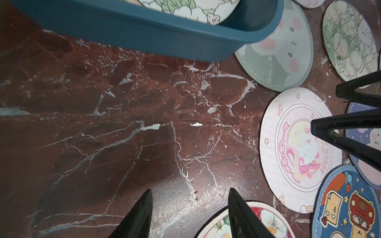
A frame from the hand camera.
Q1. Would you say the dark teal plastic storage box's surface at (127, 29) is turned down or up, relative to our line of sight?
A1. down

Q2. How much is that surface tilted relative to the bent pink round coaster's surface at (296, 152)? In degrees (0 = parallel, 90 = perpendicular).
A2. 78°

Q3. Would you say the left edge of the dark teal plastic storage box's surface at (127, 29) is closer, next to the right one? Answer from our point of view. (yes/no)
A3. no

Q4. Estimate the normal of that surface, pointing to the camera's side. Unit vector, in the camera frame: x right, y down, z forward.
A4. (-0.10, 0.99, 0.08)

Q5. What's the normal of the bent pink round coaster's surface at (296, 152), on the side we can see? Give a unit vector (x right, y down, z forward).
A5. (0.30, -0.10, -0.95)

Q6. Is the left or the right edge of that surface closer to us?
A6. left

